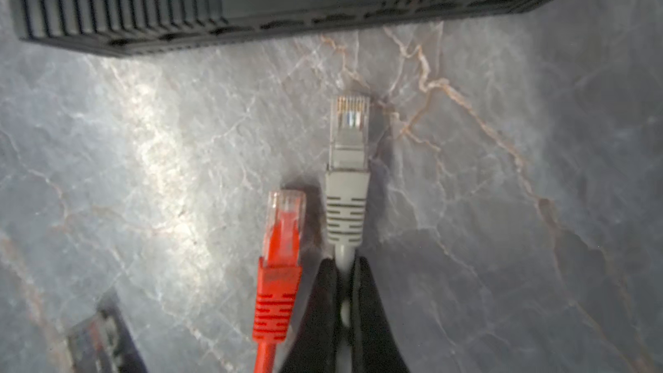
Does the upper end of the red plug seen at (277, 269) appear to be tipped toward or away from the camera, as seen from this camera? toward the camera
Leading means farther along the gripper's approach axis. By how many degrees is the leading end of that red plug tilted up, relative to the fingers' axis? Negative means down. 61
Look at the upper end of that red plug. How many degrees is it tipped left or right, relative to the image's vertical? 7 deg right
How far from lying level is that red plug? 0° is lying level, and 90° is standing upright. 6 deg
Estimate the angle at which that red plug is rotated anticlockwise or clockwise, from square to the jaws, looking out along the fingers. 8 deg clockwise
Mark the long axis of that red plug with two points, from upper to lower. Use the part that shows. (287, 189) and (266, 372)
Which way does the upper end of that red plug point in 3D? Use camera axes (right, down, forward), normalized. [0.12, -0.97, -0.20]
